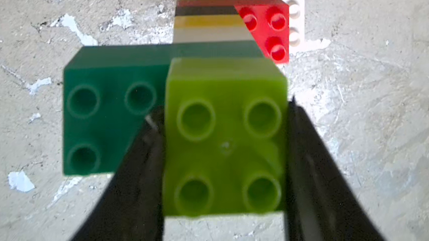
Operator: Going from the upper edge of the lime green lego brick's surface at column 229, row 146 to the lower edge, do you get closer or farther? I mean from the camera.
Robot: farther
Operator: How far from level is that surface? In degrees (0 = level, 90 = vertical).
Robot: 7°
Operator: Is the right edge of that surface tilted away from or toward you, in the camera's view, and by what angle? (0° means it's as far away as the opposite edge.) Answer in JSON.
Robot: {"direction": "away", "degrees": 3}
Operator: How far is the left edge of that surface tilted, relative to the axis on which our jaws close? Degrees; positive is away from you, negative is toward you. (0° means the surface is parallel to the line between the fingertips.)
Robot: -3
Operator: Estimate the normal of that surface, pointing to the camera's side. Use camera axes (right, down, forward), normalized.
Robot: x=0.00, y=0.35, z=-0.94
